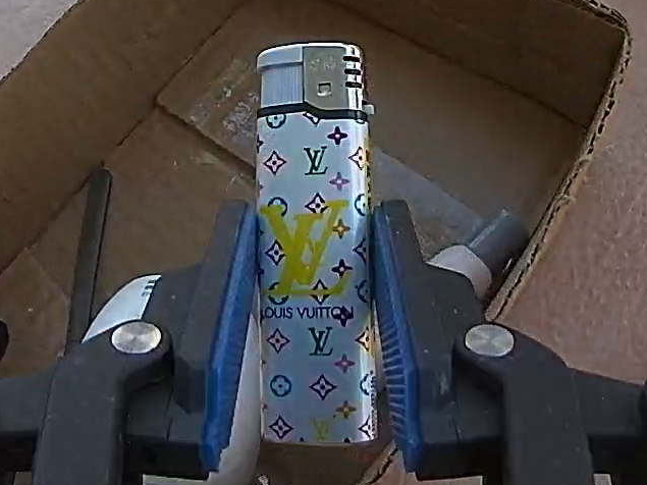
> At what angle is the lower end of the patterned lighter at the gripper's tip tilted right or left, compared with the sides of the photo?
2 degrees right.
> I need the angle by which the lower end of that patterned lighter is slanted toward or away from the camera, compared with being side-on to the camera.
5 degrees away.
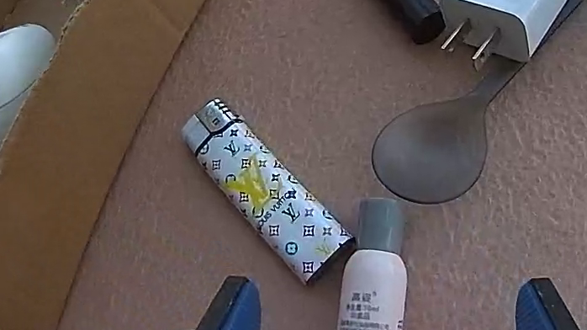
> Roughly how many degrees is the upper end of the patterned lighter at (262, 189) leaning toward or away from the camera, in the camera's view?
29 degrees away.
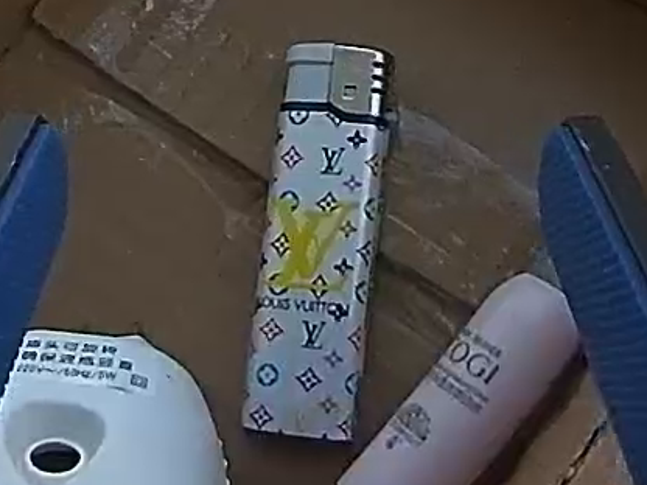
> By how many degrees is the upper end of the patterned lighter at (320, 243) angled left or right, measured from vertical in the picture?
9 degrees right.
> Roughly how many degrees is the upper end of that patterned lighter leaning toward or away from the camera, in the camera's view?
6 degrees away.
